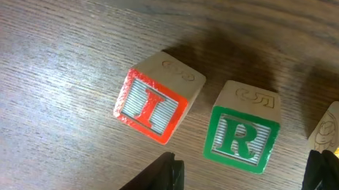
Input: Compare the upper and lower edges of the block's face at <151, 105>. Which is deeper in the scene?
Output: lower
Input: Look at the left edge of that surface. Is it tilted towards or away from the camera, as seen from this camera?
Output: away
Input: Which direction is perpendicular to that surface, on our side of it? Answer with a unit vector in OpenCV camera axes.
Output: x=-0.40, y=0.41, z=-0.82
